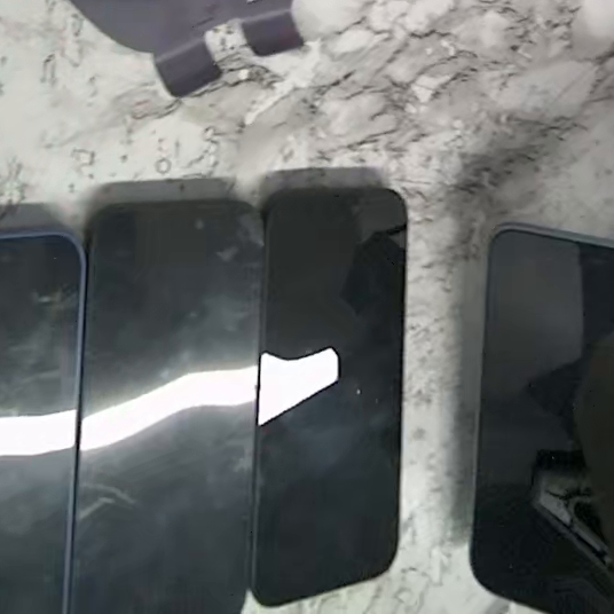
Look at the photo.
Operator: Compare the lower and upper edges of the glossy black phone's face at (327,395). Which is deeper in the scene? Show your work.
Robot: Normal (right, down, forward): x=0.53, y=0.29, z=-0.80
Result: Lower.
